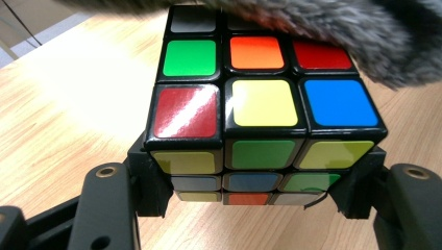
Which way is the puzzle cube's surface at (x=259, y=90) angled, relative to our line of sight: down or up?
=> Up
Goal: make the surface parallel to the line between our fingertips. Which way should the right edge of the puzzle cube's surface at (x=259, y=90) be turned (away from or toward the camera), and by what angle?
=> Turn it away from the camera by 2 degrees
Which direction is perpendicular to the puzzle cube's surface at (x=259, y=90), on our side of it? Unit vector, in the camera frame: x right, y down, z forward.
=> [-0.04, -0.46, -0.89]
